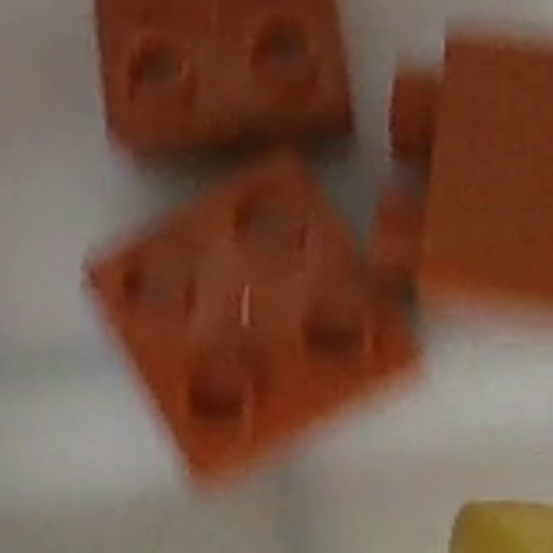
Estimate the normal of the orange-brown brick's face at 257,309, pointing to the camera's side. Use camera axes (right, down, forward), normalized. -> x=-0.08, y=-0.05, z=-1.00
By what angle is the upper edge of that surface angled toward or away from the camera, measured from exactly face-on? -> 1 degree away
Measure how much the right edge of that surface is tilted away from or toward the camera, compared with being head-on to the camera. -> 5 degrees toward
